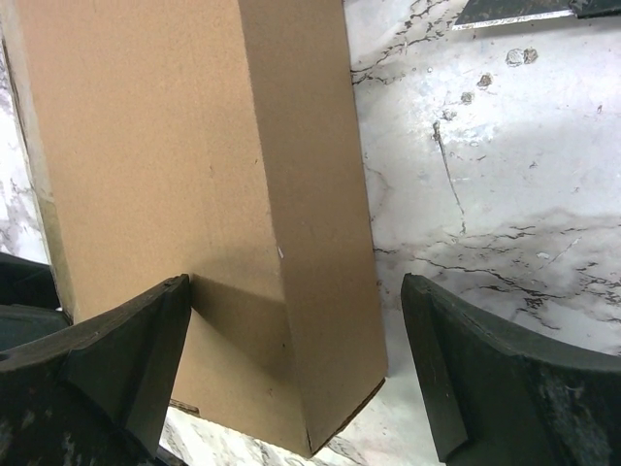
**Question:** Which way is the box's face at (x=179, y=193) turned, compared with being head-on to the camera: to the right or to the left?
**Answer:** left

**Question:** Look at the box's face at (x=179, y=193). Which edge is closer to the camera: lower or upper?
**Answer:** upper

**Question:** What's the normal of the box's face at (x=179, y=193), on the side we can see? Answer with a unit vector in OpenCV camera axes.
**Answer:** x=-0.57, y=0.16, z=-0.81

